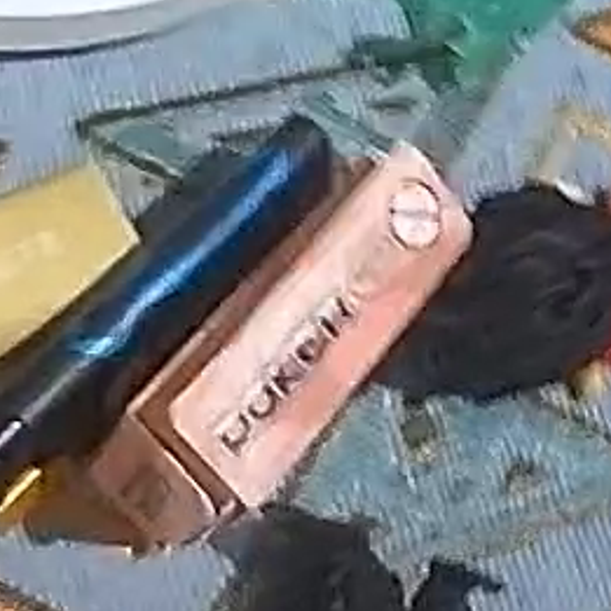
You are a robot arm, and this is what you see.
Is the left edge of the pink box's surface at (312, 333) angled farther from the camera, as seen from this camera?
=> no
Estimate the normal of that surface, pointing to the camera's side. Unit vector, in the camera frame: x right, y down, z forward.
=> x=0.56, y=-0.02, z=-0.83
